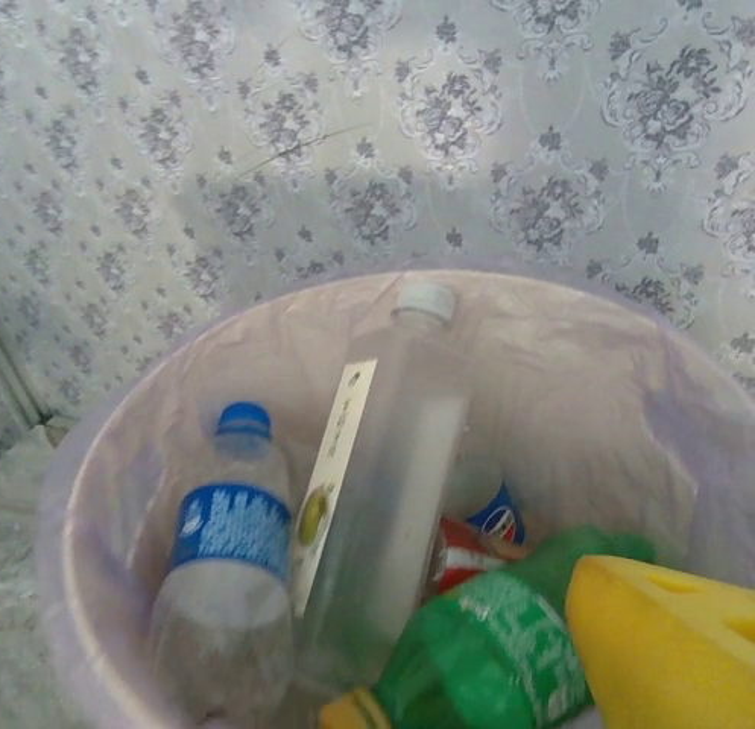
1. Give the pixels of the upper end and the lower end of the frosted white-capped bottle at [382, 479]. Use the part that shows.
[424, 282] and [334, 693]
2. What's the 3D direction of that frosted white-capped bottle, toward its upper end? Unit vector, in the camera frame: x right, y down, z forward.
[0.21, -0.90, 0.39]
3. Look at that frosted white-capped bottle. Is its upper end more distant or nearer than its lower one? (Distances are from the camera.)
more distant
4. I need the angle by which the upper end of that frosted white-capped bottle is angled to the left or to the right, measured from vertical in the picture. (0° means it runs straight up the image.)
right by 12°
